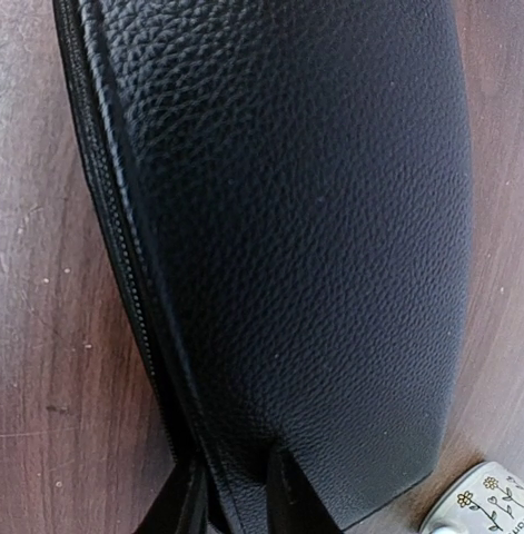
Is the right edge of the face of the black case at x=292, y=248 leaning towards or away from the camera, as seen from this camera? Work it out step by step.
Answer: Normal (right, down, forward): x=0.48, y=0.24, z=-0.85
Result: away from the camera
